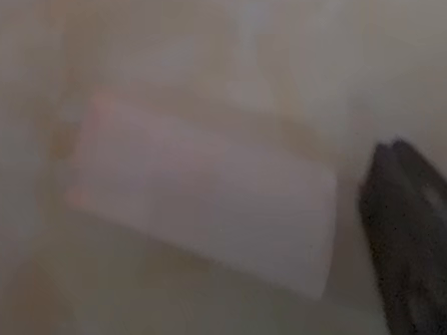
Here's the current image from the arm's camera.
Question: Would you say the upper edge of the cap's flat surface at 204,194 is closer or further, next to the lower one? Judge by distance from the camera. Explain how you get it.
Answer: Normal (right, down, forward): x=-0.05, y=0.19, z=-0.98
Result: closer

